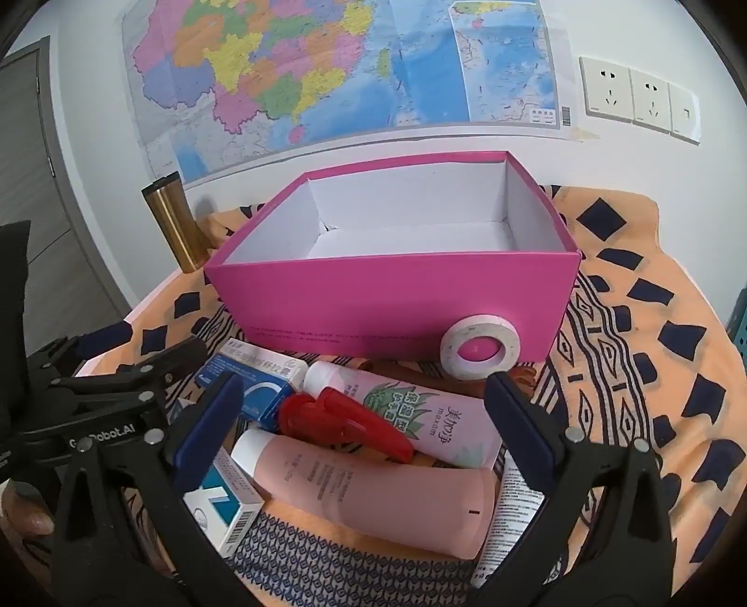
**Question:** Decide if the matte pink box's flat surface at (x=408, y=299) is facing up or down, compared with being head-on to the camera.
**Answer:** down

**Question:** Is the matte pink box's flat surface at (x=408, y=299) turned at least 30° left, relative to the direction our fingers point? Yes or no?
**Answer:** no

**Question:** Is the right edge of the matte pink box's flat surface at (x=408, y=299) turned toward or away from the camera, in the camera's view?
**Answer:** toward

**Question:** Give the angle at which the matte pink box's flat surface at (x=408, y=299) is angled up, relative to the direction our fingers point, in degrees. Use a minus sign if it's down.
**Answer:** -28

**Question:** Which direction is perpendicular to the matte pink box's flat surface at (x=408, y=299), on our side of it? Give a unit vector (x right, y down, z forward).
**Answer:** (-0.22, 0.68, -0.70)

